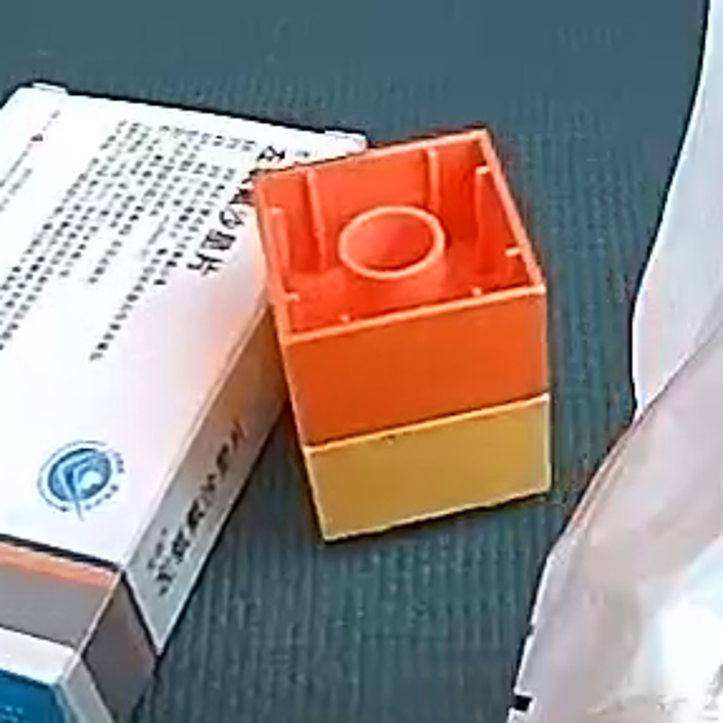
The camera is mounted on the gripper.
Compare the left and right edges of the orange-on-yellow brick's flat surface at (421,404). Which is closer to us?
the left edge
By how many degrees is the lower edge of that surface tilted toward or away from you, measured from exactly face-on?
away from me by 47°
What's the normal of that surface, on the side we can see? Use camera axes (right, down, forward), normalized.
[0.18, 0.70, -0.70]
